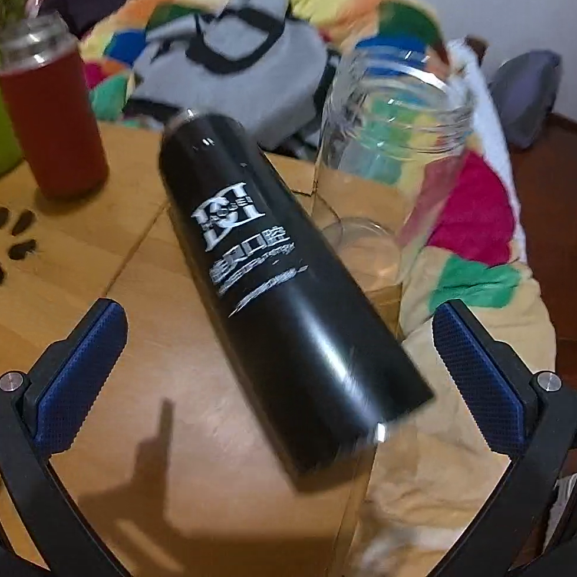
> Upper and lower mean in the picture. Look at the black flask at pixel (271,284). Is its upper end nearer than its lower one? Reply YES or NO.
NO
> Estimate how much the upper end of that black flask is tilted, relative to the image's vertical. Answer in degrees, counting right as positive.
-28
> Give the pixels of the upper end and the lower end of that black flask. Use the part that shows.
(183,112) and (365,450)
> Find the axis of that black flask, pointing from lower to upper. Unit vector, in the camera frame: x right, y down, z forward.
x=-0.46, y=-0.81, z=0.36
